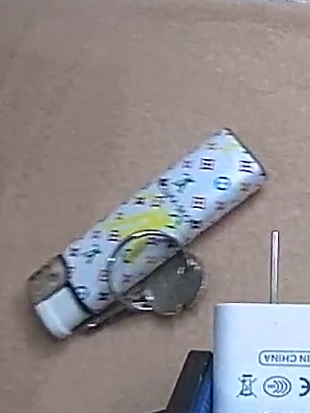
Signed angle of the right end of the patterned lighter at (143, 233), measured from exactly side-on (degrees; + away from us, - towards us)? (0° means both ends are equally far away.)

-5

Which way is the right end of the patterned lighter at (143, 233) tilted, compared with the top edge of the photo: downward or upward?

upward

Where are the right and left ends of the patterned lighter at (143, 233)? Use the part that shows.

(251, 151) and (37, 317)

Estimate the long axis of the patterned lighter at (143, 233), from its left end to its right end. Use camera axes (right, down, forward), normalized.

x=0.79, y=-0.61, z=-0.04

